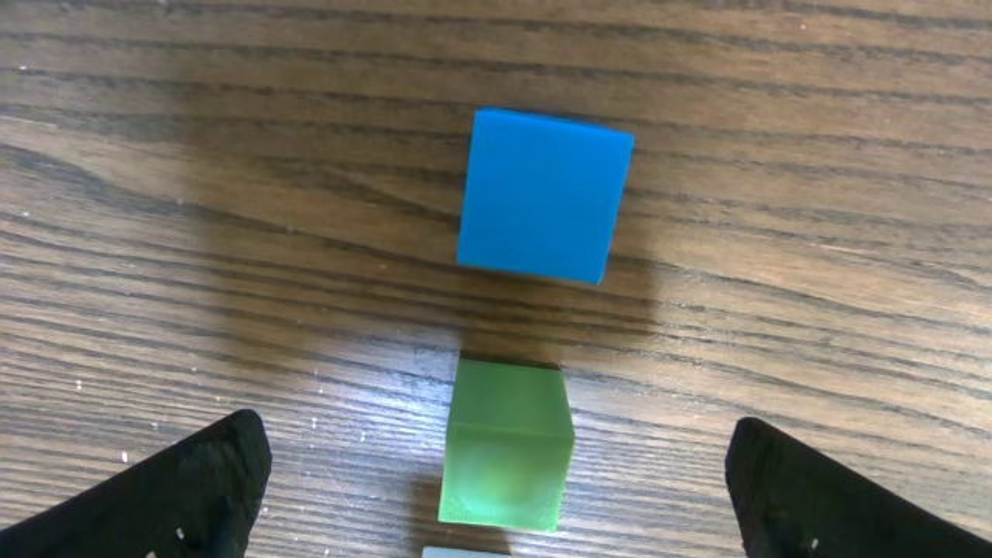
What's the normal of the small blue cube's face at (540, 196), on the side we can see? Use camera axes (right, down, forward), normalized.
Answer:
x=-0.05, y=0.23, z=-0.97
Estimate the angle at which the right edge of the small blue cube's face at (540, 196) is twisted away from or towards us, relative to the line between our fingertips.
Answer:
towards by 3°
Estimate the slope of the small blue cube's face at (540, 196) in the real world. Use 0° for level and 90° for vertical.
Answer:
6°
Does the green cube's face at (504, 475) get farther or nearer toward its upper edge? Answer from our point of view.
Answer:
nearer
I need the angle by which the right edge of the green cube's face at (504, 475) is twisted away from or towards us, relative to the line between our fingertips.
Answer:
0°
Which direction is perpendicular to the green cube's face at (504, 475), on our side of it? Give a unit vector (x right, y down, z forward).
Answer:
x=-0.01, y=0.28, z=-0.96
